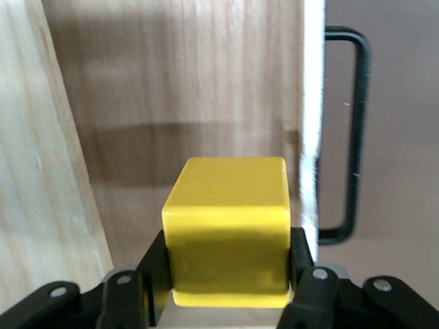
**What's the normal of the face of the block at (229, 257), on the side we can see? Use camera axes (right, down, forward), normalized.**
(-0.14, 0.39, -0.91)

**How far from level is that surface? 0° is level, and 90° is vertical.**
8 degrees

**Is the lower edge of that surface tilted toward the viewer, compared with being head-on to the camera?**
no

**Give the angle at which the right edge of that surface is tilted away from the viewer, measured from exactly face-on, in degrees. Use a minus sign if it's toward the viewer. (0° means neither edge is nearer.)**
-8

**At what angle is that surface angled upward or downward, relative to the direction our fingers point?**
down by 9 degrees

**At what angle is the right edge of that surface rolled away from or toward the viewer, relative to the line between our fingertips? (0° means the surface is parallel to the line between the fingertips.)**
toward by 3 degrees

